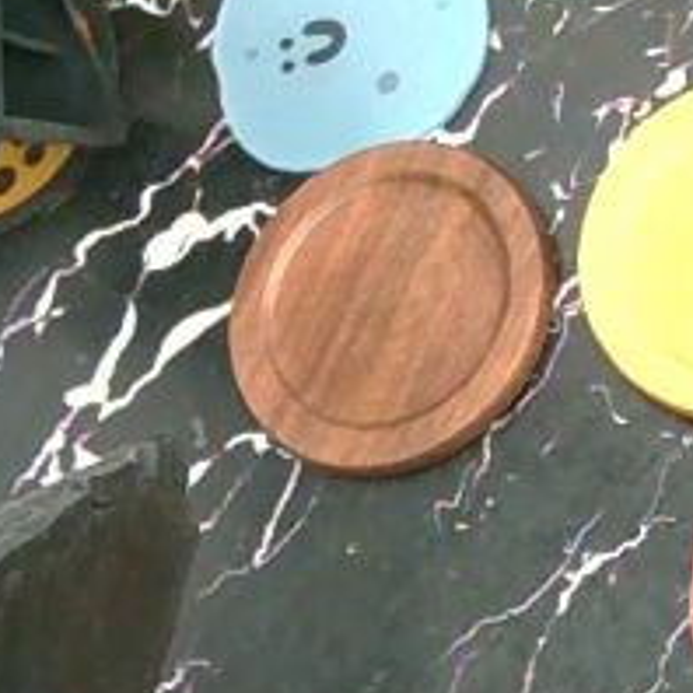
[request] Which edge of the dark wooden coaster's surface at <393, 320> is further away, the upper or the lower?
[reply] upper
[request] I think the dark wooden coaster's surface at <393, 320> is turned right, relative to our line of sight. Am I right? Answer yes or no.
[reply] no
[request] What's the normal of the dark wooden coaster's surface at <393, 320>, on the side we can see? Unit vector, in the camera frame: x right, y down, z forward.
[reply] [-0.48, -0.31, -0.82]
